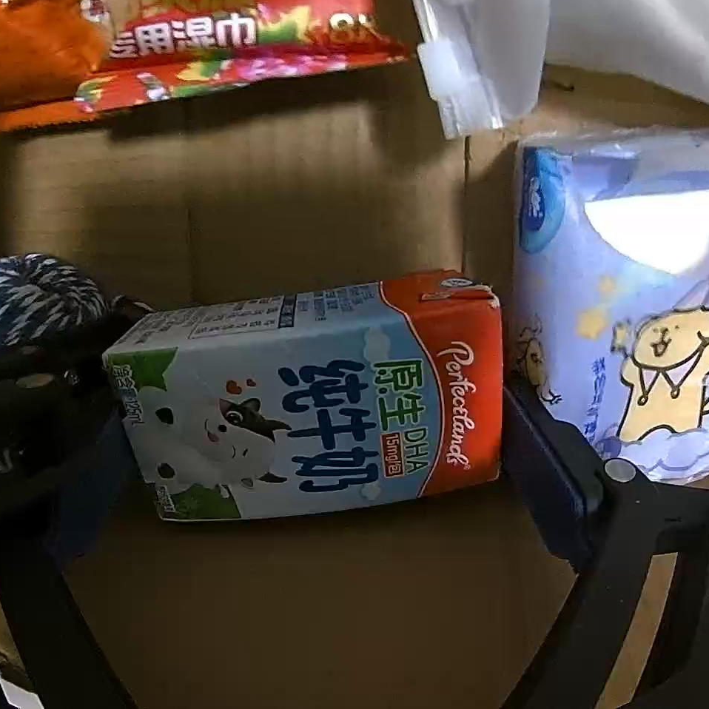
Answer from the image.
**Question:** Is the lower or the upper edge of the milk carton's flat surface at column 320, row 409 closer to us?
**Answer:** Upper

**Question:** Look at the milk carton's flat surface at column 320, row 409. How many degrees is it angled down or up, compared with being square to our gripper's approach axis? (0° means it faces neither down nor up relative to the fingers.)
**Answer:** 3° up

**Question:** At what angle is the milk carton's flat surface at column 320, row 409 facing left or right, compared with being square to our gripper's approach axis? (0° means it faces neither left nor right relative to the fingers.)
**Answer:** 1° left

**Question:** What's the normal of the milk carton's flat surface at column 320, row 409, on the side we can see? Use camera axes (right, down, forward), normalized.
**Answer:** x=0.05, y=0.43, z=-0.90

